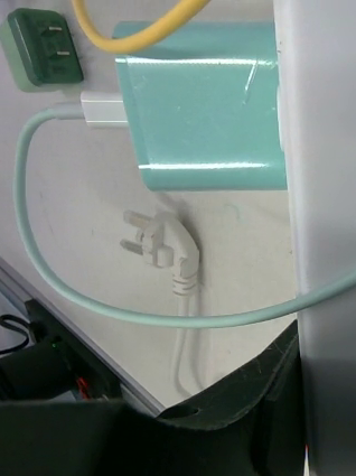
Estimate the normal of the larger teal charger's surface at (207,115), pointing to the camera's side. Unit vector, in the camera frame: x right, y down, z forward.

(-0.53, 0.24, -0.82)

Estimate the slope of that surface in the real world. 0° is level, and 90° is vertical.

27 deg.

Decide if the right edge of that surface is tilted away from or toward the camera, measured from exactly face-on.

Toward.

